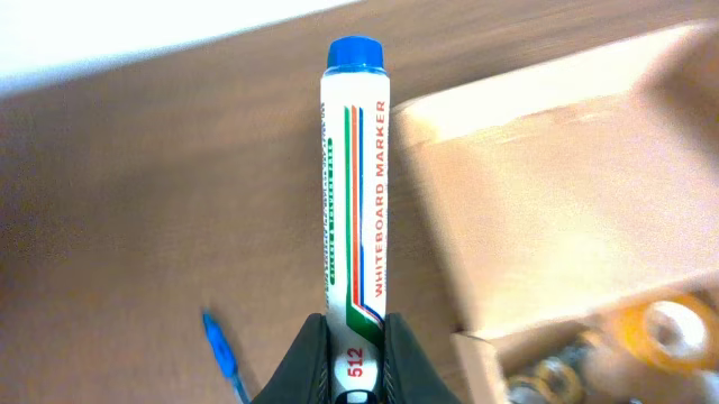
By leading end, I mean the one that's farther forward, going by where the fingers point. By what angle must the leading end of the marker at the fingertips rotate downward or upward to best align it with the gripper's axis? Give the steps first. Ends: upper 352,36; lower 356,403
Axis, lower to upper (right, down, forward): x=-0.01, y=-0.99, z=-0.15
Fingers: x=0.01, y=-0.44, z=0.90
Result: turn it 73° down
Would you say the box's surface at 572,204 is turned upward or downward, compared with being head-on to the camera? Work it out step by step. Normal (right, down, forward): x=-0.15, y=-0.48, z=-0.87
Result: up
